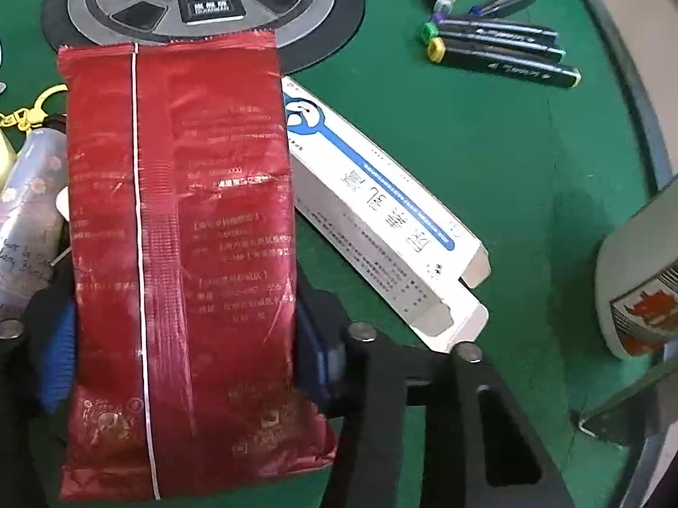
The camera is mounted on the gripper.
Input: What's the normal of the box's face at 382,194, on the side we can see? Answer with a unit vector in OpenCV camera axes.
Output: (0.25, -0.32, -0.91)
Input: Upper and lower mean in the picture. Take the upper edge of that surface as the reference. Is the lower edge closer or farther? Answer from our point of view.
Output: closer
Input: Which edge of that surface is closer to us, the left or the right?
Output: the left edge
